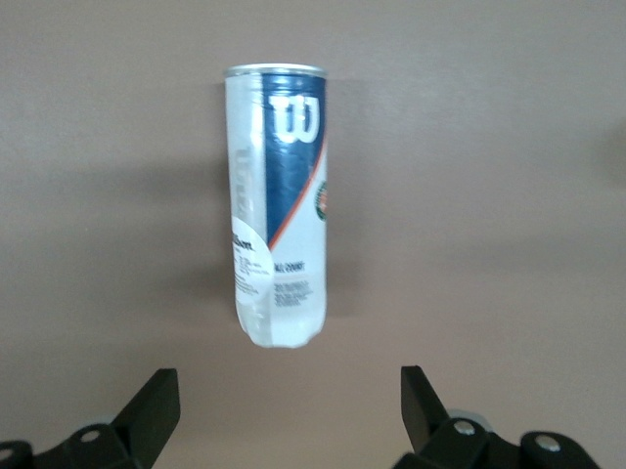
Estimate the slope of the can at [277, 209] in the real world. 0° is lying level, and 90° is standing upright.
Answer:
1°.
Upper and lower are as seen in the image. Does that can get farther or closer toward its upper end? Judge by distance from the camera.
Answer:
Closer.
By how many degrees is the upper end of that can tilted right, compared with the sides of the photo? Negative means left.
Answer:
-1
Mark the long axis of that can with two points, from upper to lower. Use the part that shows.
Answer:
[276, 63] and [278, 347]
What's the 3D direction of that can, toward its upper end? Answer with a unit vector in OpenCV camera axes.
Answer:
(0.01, -0.97, -0.24)
